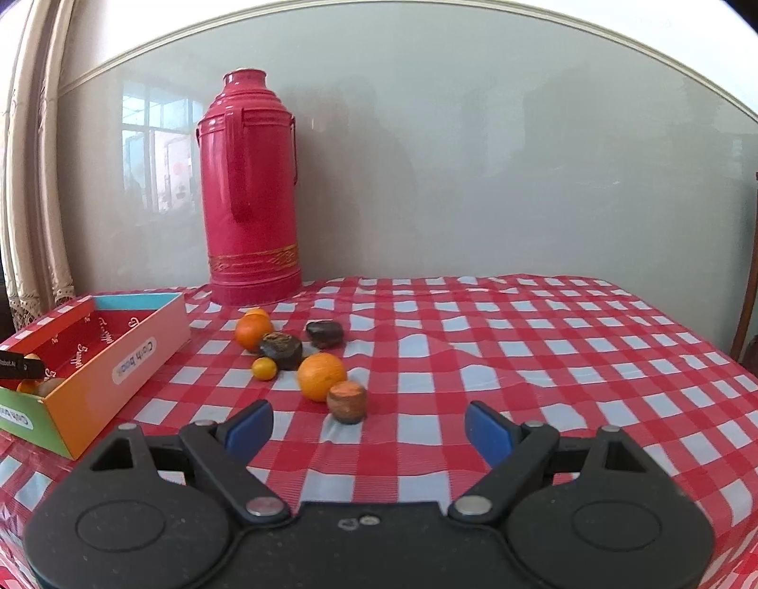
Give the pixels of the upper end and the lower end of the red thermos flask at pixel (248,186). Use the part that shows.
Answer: (249,68) and (256,305)
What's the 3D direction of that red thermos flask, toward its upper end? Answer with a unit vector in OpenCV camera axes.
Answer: x=0.02, y=-0.95, z=-0.32
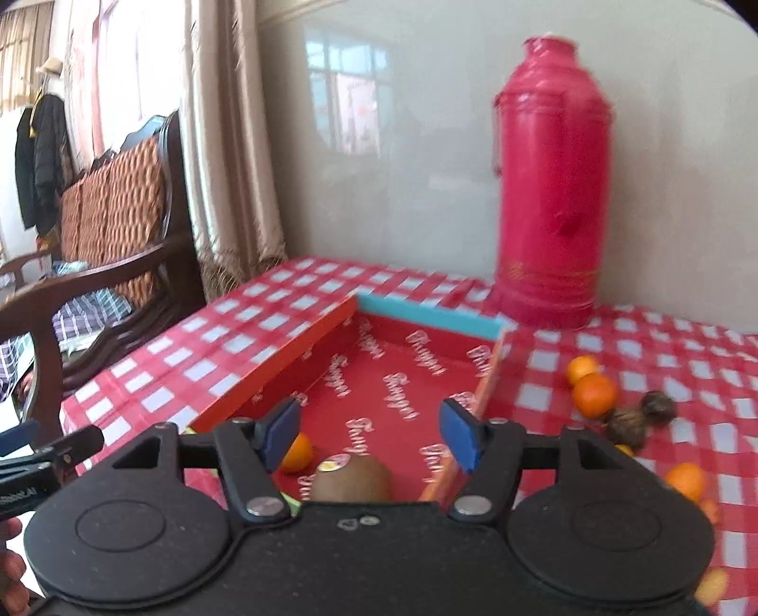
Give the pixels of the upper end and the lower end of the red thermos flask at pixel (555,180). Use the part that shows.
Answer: (549,35) and (539,327)
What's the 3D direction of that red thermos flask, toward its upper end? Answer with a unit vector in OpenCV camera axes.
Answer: x=-0.07, y=-0.89, z=-0.45
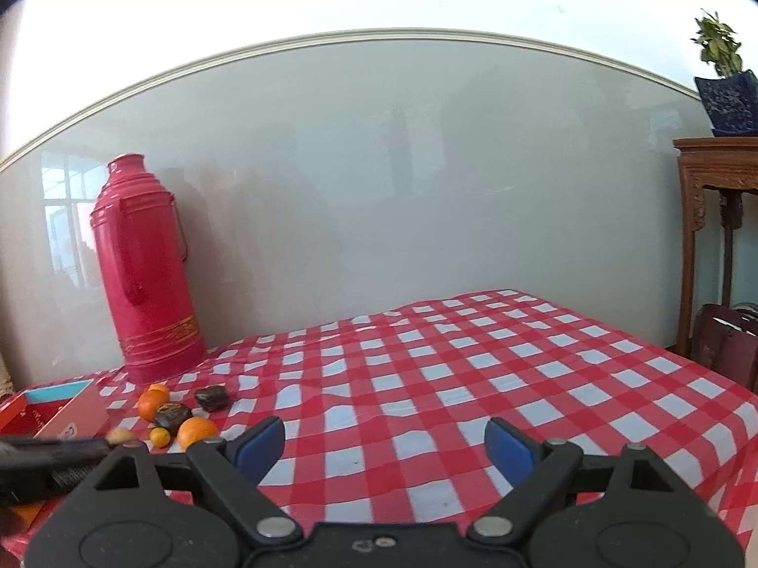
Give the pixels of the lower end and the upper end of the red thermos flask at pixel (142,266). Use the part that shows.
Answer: (171,377) and (127,154)
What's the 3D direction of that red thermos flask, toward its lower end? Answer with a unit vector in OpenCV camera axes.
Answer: x=0.12, y=0.98, z=0.18
